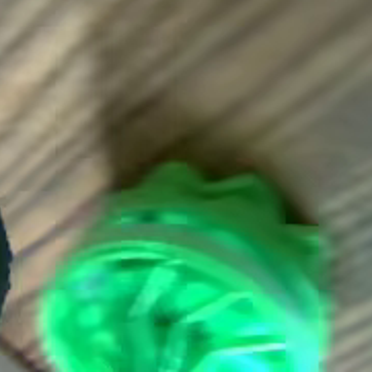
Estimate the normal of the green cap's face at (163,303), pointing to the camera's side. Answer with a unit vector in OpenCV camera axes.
(-0.36, 0.50, -0.79)

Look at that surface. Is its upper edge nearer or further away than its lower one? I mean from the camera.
nearer

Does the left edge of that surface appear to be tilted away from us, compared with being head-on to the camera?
yes

